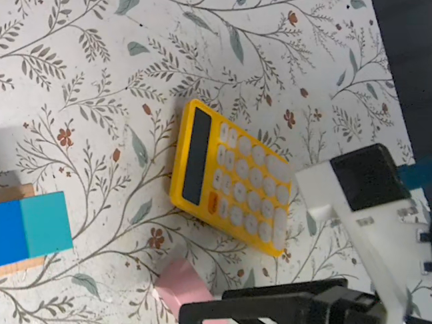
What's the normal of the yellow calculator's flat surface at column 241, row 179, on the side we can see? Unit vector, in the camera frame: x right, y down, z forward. x=0.80, y=-0.12, z=-0.59
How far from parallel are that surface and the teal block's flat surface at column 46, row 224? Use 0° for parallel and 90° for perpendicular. 4 deg.
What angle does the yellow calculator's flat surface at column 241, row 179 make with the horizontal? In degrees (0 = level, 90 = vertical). 3 deg.
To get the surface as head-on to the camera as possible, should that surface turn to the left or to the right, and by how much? Turn it to the left by 56 deg.
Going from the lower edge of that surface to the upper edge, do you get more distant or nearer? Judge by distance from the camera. More distant.
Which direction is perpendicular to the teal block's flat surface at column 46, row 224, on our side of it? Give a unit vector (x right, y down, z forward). x=0.75, y=-0.15, z=-0.64
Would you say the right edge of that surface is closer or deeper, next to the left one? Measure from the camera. Deeper.
